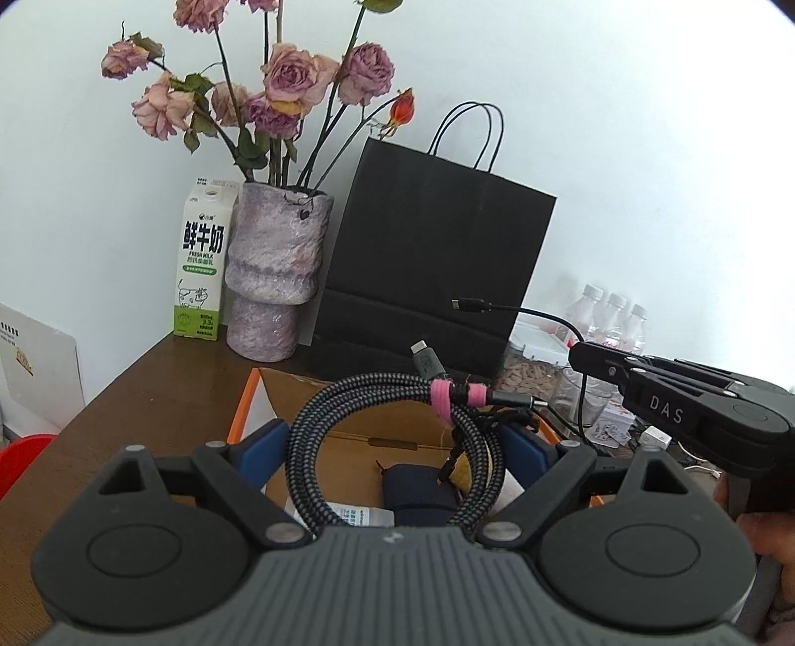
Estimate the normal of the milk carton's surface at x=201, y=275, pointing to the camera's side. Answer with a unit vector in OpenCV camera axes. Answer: (0.26, 0.38, -0.89)
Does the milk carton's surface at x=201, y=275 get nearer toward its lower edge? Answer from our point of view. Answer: Nope
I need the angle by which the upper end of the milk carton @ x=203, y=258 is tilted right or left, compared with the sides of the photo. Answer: 7° right
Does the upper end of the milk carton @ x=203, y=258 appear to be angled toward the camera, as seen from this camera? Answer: Yep
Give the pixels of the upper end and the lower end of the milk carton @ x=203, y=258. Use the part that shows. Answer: x=216, y=178 and x=196, y=338
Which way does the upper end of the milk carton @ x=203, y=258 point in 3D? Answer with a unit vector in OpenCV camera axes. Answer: (0.25, -0.92, -0.30)
